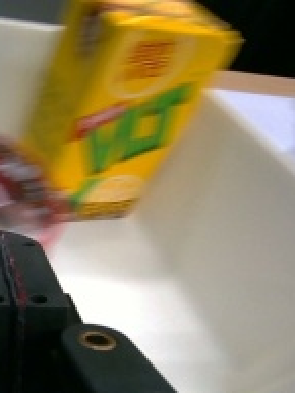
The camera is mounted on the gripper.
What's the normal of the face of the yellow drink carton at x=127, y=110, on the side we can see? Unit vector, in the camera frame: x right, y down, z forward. [0.52, 0.64, -0.56]
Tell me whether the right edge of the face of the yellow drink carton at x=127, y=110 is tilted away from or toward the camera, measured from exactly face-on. Away
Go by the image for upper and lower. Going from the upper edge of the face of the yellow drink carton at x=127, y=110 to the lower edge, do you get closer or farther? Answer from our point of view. Farther
